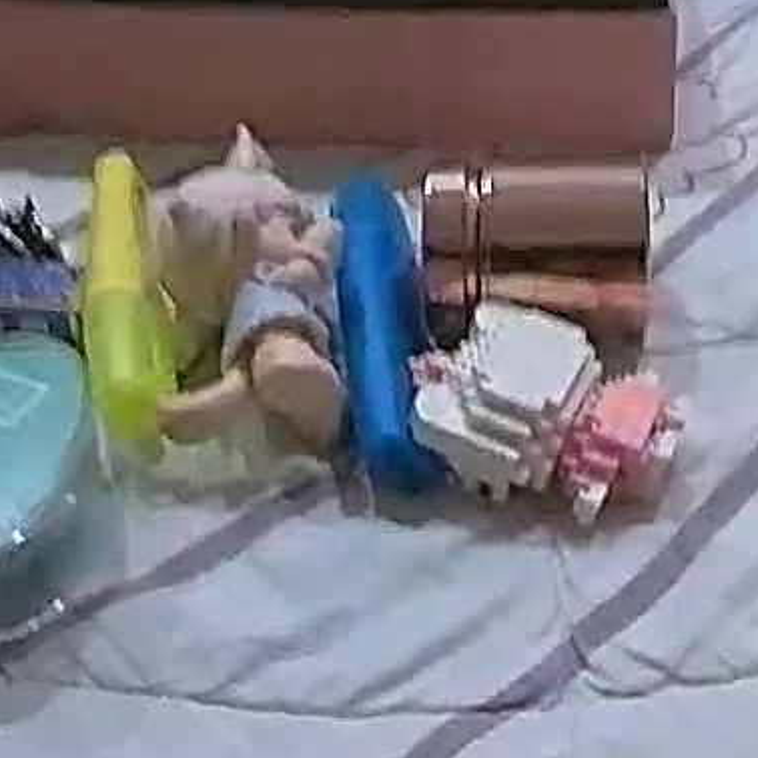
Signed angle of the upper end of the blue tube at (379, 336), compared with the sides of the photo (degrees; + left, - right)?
3
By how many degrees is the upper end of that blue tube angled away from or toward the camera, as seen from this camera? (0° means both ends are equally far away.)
Away from the camera by 49°.
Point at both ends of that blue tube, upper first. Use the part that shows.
(370, 175) and (390, 496)
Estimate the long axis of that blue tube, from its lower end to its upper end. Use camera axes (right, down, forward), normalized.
[-0.04, -0.70, 0.72]
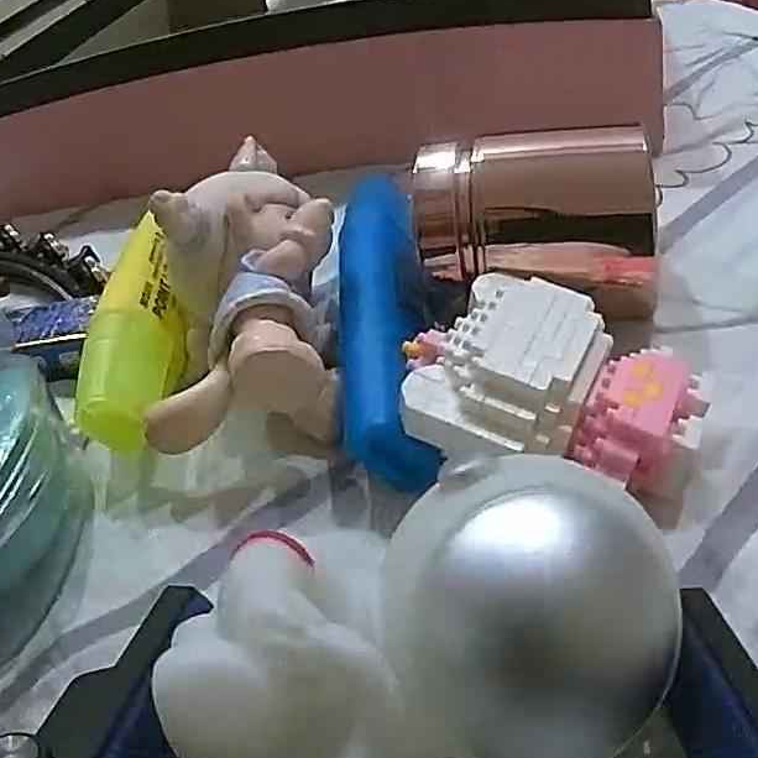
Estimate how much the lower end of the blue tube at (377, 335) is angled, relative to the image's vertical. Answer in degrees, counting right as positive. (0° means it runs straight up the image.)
0
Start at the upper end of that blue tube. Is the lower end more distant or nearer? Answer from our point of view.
Nearer.
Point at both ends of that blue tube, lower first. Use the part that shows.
(378, 496) and (378, 174)
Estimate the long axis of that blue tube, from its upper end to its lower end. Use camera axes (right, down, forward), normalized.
[0.00, 0.75, -0.66]
